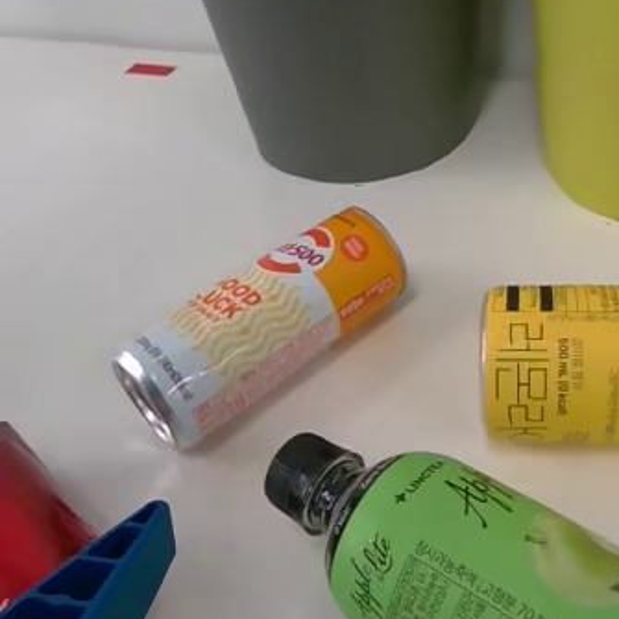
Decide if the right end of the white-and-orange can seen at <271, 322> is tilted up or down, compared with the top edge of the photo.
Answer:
up
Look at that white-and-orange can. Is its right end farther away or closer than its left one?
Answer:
farther away
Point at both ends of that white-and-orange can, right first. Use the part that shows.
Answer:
<392, 240> and <140, 412>
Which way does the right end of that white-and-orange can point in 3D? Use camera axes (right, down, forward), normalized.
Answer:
(0.76, -0.54, 0.36)
